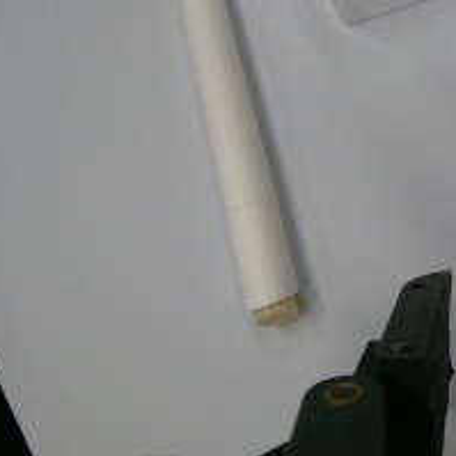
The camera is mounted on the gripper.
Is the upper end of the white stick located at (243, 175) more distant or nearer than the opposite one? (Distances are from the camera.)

more distant

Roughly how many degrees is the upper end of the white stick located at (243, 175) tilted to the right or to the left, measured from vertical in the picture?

13 deg left

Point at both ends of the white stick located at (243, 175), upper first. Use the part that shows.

(204, 0) and (277, 325)

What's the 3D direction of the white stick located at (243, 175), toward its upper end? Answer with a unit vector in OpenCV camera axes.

(-0.15, -0.87, 0.48)

